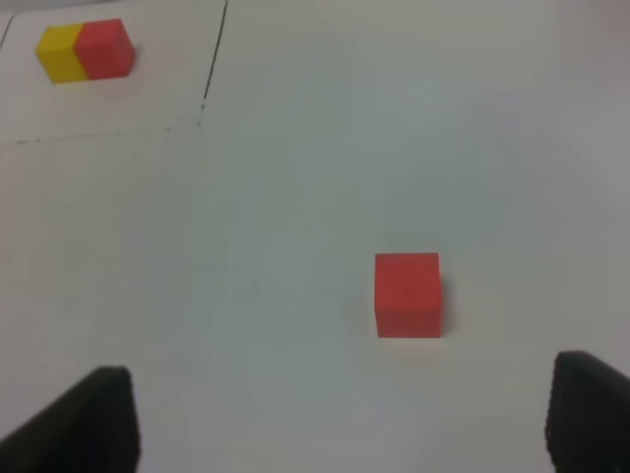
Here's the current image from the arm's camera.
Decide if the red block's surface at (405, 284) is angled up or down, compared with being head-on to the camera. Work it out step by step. Normal (right, down, forward): (-0.10, -0.60, -0.79)
Result: up
